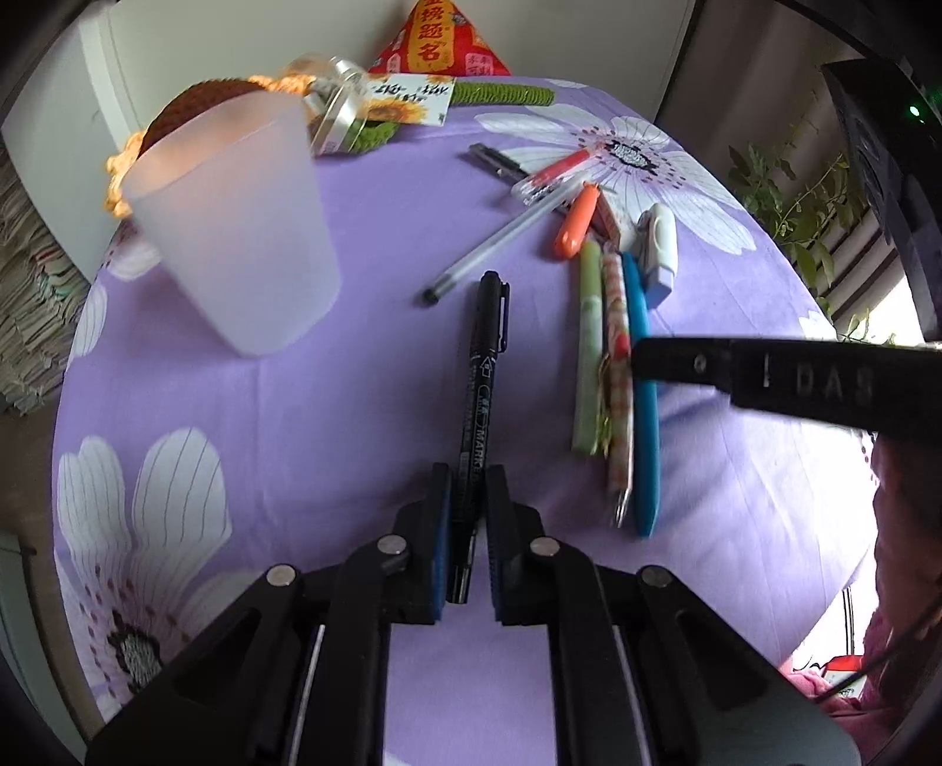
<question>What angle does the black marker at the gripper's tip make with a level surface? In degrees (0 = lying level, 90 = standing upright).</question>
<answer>2°.</answer>
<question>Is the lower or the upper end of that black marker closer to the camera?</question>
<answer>The lower end.</answer>
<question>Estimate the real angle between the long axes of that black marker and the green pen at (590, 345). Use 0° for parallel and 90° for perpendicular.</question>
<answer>5°.</answer>
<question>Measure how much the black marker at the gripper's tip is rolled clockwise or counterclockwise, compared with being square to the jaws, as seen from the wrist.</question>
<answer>Clockwise by 9°.</answer>
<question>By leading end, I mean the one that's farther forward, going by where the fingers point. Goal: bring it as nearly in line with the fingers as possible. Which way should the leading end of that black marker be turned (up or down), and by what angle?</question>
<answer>Turn it down by 51°.</answer>
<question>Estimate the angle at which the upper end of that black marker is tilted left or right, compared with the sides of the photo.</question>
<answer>Right by 7°.</answer>
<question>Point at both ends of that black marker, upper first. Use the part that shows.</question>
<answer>(496, 271) and (453, 603)</answer>
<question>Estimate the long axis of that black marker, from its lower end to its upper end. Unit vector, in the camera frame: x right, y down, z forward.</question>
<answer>[0.13, -0.91, 0.40]</answer>
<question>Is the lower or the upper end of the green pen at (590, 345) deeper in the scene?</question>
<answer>The upper end.</answer>
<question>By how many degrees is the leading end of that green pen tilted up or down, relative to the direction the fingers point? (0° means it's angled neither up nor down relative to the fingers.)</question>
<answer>Up by 49°.</answer>
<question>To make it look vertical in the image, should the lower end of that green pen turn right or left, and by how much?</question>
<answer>Turn it right by 2°.</answer>
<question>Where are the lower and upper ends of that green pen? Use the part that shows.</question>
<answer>(584, 454) and (590, 235)</answer>
